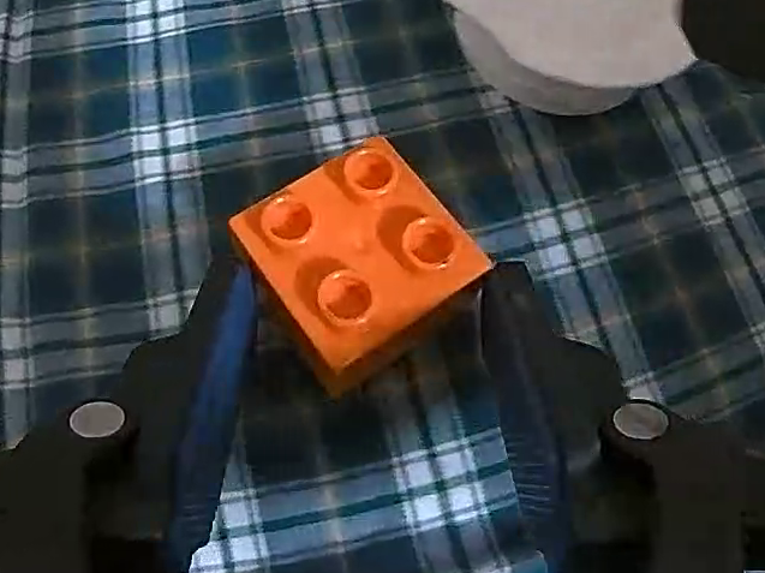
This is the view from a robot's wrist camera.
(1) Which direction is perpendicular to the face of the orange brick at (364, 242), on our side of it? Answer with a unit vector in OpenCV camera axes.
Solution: [0.05, -0.32, -0.95]
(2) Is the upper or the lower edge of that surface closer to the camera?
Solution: lower
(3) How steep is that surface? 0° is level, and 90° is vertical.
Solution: 3 deg
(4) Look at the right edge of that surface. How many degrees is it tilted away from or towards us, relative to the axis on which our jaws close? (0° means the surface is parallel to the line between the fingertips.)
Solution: 1 deg away
